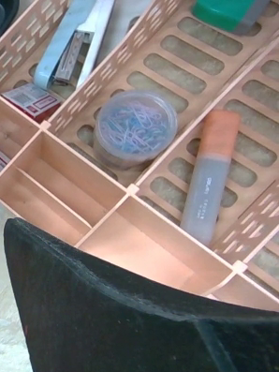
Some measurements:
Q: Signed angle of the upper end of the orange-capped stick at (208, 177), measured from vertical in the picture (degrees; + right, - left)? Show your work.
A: Ends: upper (224, 110); lower (193, 242)
Result: 13
